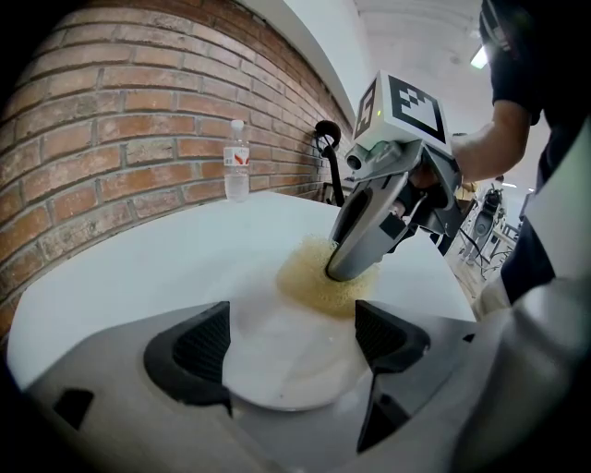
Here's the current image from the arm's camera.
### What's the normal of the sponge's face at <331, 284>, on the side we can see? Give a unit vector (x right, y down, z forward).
(0.03, -0.10, -0.99)

